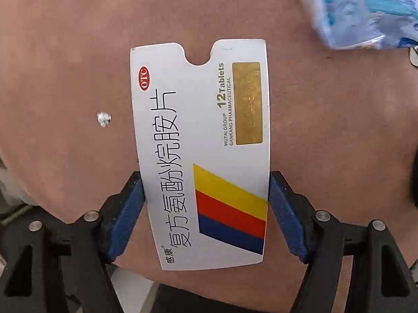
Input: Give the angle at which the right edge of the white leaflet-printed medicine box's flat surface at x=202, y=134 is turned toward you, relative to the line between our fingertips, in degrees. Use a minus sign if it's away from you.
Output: -2
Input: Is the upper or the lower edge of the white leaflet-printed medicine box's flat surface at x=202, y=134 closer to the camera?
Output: the upper edge
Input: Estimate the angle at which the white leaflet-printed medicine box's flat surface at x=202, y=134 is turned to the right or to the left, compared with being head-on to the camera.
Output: to the right by 1°
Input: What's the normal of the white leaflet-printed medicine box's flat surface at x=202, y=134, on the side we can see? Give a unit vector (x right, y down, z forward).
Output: (0.04, 0.35, -0.94)
